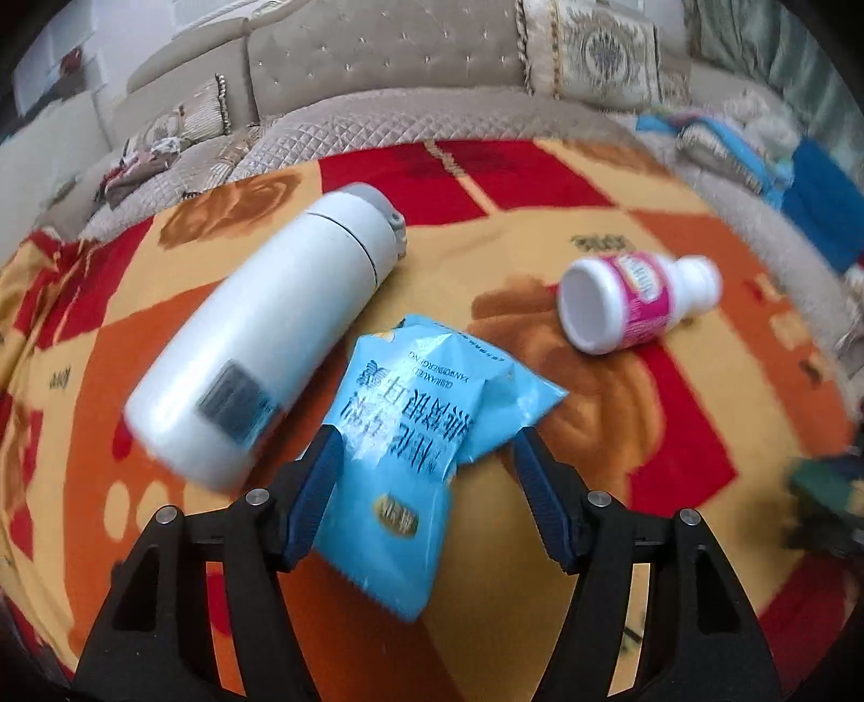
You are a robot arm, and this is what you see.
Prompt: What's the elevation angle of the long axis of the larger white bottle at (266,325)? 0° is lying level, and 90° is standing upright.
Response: 1°

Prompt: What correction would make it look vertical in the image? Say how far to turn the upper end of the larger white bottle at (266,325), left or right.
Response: turn it 39° left

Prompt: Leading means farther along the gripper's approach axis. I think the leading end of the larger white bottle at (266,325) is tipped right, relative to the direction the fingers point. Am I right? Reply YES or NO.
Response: YES

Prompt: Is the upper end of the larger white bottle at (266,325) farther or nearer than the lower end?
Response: farther

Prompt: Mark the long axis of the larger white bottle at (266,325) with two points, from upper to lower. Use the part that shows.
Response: (387,199) and (167,467)

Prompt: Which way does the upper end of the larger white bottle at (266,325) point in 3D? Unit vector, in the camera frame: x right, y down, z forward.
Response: [0.41, -0.75, 0.51]

